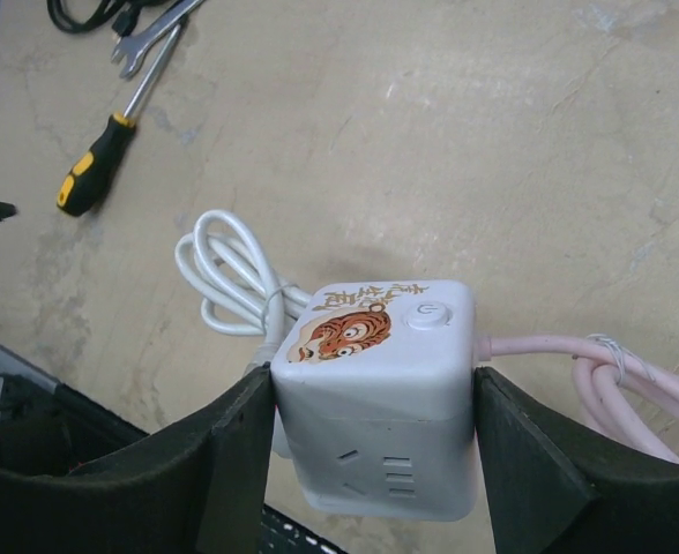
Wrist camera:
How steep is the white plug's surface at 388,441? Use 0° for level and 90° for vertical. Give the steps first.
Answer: Normal (right, down, forward): x=-0.23, y=0.44, z=-0.87
Up: x=-0.51, y=-0.04, z=-0.86
Result: 32°
